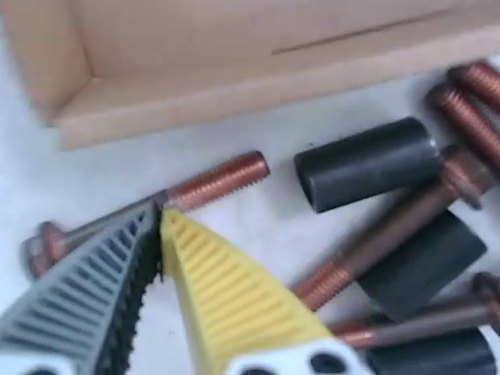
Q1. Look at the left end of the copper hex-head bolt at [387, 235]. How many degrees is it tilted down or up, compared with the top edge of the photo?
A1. 37 degrees down

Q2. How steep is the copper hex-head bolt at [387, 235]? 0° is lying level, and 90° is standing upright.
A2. 6 degrees

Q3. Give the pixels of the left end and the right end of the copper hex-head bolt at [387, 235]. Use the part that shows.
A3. [300, 301] and [482, 163]

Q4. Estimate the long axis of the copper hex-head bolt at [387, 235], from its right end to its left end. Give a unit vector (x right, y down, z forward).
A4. (-0.73, 0.65, 0.24)

